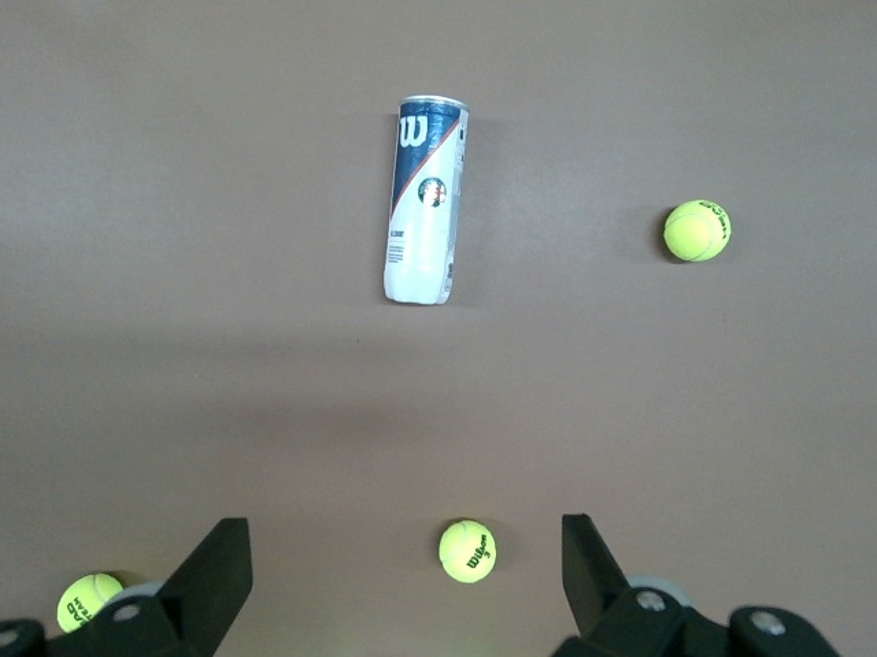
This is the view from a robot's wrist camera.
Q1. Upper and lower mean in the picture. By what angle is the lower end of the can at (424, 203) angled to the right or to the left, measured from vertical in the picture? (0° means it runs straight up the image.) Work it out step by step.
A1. Ends: lower (416, 303); upper (432, 95)
Result: to the left by 4°

